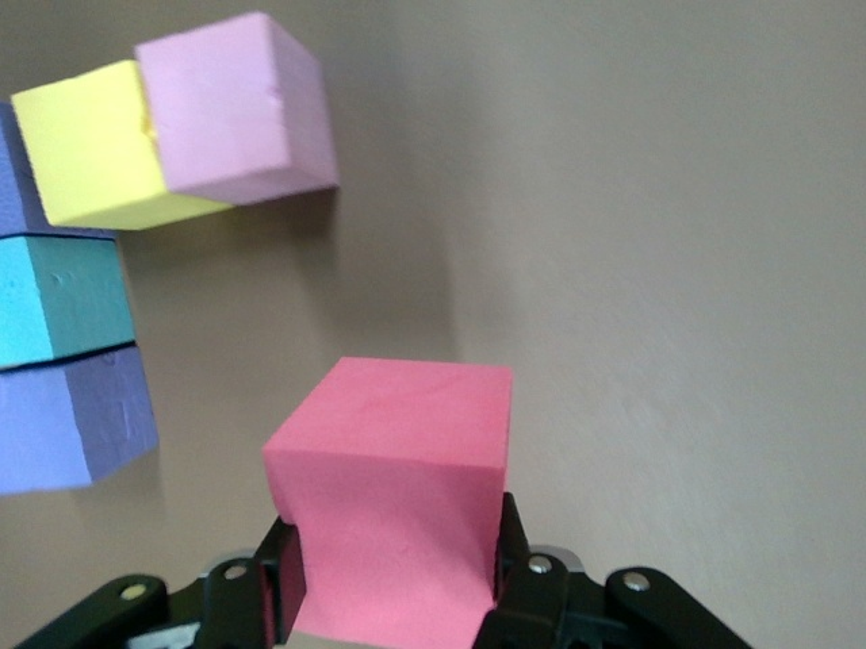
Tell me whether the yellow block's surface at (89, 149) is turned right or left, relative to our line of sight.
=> left
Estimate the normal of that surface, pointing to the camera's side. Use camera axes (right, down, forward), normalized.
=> x=-0.15, y=0.12, z=-0.98
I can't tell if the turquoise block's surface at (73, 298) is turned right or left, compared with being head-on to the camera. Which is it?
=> right
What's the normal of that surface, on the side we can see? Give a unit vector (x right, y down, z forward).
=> x=0.98, y=-0.14, z=-0.12
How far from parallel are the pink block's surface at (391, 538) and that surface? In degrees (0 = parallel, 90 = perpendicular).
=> 86 degrees
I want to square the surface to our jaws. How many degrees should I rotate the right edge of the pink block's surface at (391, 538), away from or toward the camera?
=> turn it away from the camera by 9 degrees
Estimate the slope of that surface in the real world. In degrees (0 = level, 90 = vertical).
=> 10 degrees
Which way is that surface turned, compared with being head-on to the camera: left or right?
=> left
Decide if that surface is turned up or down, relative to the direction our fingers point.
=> down
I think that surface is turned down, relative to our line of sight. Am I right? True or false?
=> true
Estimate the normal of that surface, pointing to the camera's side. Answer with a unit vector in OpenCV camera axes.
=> x=-0.15, y=0.30, z=-0.94
